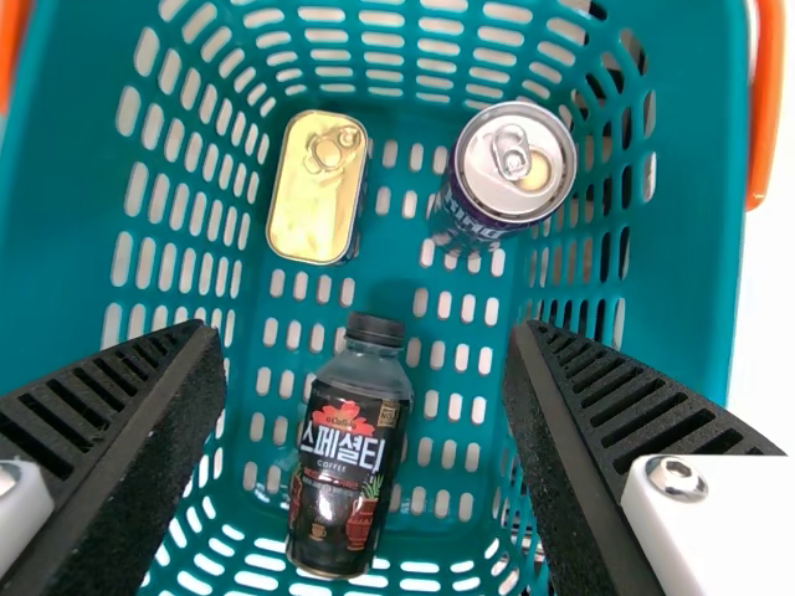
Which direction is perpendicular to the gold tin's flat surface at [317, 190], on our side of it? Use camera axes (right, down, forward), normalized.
x=-0.02, y=-0.05, z=-1.00
